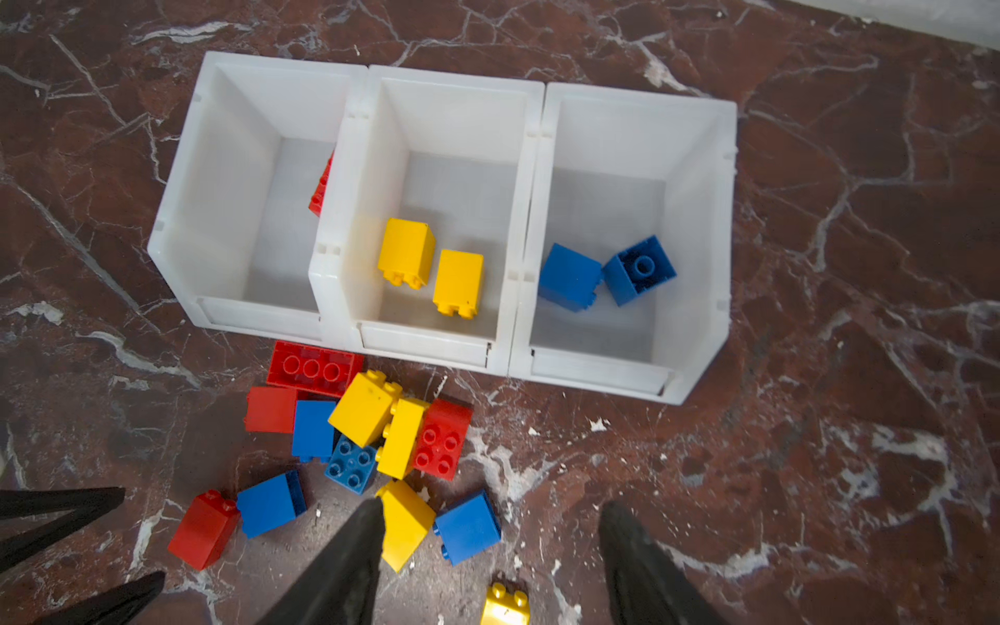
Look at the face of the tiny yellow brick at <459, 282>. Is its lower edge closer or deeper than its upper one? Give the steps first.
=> Normal (right, down, forward): x=-0.05, y=-0.16, z=-0.99
Result: closer
